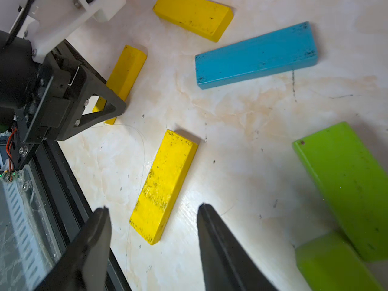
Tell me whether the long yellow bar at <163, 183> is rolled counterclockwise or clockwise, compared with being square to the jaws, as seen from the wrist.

clockwise

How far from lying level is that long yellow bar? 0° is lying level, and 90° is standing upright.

0 degrees

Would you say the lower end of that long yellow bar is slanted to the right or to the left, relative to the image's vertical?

to the left

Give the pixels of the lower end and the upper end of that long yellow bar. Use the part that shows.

<142, 240> and <181, 134>

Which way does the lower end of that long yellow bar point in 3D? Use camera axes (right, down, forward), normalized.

(-0.37, 0.93, 0.05)

